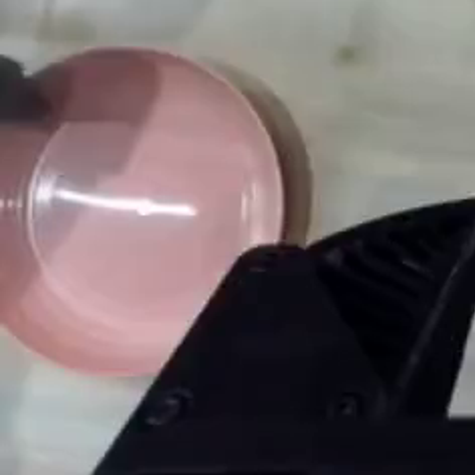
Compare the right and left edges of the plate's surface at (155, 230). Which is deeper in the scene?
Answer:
left
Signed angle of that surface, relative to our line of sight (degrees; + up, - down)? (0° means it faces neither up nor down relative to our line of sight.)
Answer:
2
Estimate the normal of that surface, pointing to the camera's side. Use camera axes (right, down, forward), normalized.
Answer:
[-0.60, -0.01, -0.80]
